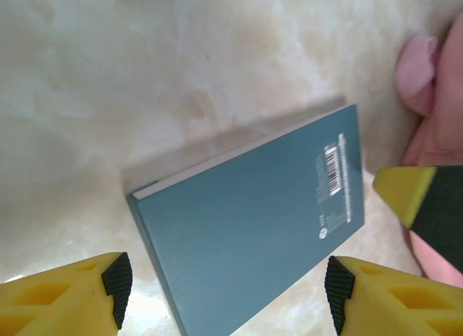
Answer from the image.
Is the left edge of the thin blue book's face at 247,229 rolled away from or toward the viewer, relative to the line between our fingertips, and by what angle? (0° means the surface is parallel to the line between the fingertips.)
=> toward by 34°
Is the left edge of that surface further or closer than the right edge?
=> closer
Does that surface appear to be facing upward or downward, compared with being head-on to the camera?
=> down
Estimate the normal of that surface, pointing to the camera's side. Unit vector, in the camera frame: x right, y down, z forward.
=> x=0.56, y=0.15, z=-0.81
